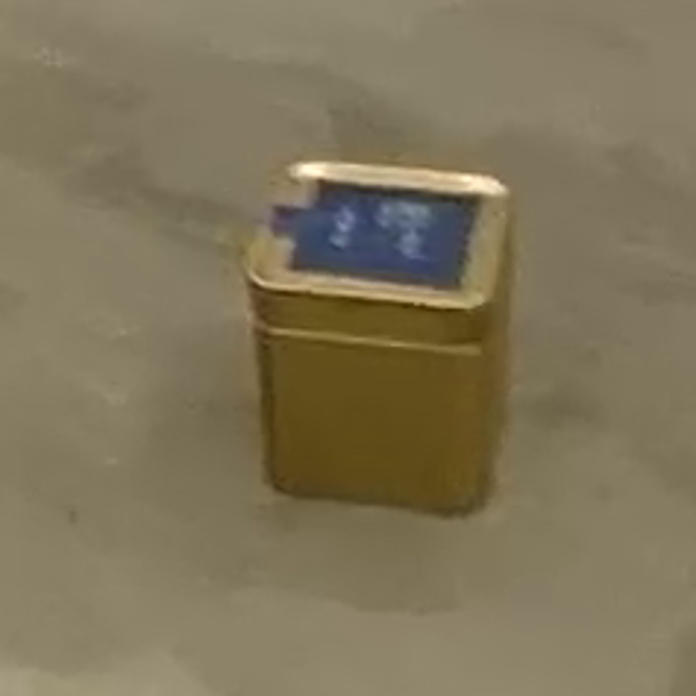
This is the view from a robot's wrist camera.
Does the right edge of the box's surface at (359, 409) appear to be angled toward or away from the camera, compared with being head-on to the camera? toward
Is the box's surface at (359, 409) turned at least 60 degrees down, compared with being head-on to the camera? nope
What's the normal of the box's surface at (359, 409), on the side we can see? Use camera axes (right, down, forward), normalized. [-0.16, 0.56, -0.81]
